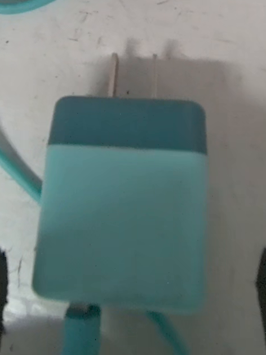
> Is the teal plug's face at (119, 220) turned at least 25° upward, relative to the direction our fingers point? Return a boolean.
true
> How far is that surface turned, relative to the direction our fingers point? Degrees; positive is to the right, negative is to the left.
-9
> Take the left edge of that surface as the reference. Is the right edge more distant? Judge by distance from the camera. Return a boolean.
false
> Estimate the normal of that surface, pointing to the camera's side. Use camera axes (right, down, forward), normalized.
[-0.12, 0.02, -0.99]
